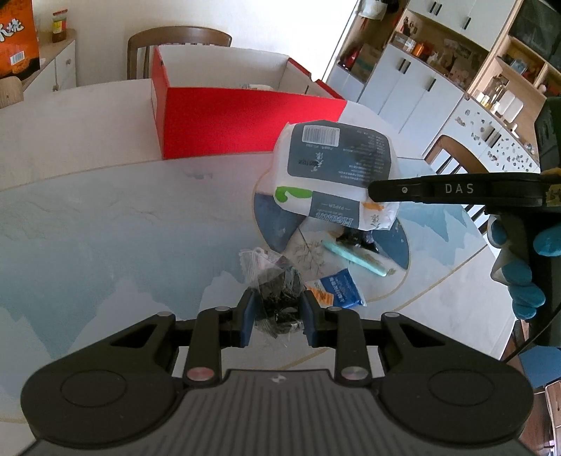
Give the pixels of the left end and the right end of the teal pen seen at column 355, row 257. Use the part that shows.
column 321, row 242 and column 388, row 272
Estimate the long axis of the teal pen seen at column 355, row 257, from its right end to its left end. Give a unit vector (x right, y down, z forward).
(-0.91, -0.40, -0.05)
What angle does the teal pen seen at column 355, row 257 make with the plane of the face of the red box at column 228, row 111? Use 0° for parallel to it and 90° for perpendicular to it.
43 degrees
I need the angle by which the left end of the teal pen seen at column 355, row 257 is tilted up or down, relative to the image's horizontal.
24 degrees up
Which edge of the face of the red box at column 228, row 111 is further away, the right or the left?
The right edge
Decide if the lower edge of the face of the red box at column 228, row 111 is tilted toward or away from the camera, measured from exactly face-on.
Away from the camera
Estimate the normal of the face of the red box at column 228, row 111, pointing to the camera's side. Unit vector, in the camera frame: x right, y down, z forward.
(0.41, 0.80, -0.43)
